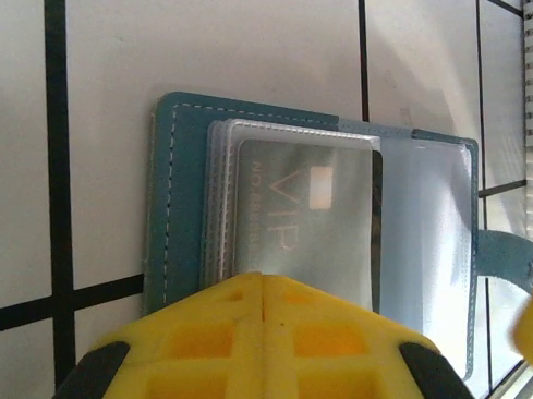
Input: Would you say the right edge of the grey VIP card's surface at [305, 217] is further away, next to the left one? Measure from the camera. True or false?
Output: True.
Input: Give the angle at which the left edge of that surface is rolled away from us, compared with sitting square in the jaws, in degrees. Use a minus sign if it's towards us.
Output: -40
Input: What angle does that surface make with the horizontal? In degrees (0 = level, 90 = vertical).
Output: 2 deg.
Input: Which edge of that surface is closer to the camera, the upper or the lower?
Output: Upper.
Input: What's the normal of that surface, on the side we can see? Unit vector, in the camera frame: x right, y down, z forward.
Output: [0.66, 0.09, -0.75]
